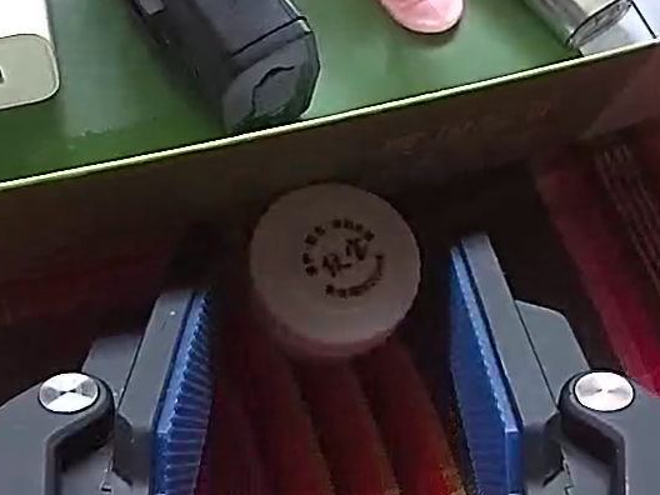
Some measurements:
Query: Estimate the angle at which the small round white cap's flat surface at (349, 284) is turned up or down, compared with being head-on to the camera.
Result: up by 17°
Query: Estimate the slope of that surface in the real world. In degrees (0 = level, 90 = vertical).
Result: 2°
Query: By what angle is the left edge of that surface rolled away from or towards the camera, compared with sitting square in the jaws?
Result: towards the camera by 7°
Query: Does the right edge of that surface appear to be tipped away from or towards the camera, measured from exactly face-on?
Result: away from the camera
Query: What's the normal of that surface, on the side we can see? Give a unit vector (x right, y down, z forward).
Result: [0.14, -0.33, -0.93]
